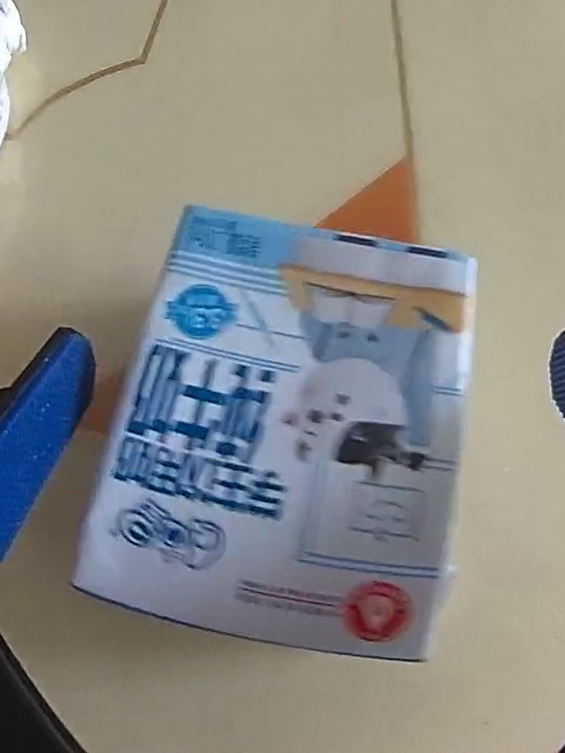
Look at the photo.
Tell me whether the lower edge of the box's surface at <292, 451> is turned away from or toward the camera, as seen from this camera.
Toward the camera.
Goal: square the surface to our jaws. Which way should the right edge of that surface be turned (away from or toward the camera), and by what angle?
0°.
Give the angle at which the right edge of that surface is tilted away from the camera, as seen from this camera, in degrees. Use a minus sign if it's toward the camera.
-2
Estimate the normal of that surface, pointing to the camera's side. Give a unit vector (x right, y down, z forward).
x=-0.04, y=-0.30, z=-0.95
